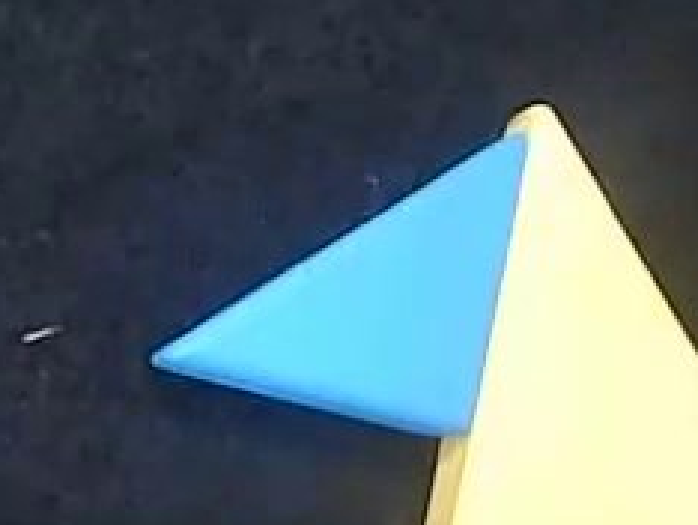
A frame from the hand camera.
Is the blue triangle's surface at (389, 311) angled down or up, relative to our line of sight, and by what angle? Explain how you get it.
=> Normal (right, down, forward): (0.38, -0.18, -0.91)
Result: Up by 9 deg.
